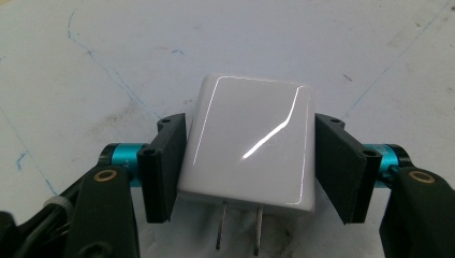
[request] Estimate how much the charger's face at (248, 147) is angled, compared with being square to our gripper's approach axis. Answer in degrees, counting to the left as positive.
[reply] 4
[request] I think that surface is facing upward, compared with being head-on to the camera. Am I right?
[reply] yes
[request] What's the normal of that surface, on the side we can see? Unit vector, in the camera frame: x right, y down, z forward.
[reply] x=-0.05, y=-0.35, z=-0.93
